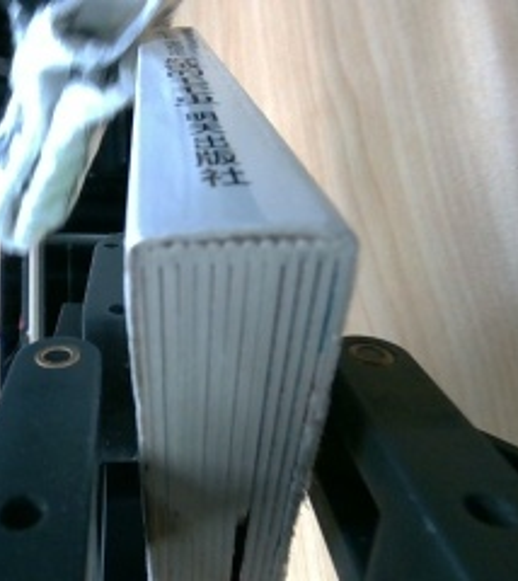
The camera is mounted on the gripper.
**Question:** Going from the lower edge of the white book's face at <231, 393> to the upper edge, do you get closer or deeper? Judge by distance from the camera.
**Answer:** Closer.

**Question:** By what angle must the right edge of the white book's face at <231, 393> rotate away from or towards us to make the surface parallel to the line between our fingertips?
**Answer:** Turn it 1° away from us.

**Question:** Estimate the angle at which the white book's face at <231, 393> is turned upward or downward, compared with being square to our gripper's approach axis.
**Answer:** 12° downward.

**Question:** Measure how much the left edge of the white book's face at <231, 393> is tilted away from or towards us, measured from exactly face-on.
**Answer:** 8° towards us.

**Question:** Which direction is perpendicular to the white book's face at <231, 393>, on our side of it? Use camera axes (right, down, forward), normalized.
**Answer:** x=0.16, y=0.49, z=-0.86

